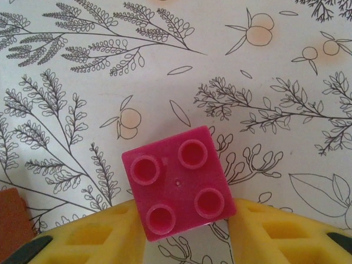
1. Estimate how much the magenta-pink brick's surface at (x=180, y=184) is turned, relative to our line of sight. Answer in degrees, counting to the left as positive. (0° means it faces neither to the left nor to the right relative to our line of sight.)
2
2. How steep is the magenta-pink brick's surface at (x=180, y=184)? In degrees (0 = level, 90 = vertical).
4 degrees
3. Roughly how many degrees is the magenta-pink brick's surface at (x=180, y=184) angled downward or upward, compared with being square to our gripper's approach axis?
up by 28 degrees
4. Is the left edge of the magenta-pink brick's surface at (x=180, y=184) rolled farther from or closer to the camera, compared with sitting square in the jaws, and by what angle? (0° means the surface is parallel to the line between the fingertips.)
0 degrees
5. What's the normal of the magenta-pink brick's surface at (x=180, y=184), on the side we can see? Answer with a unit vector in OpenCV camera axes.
(-0.05, -0.01, -1.00)
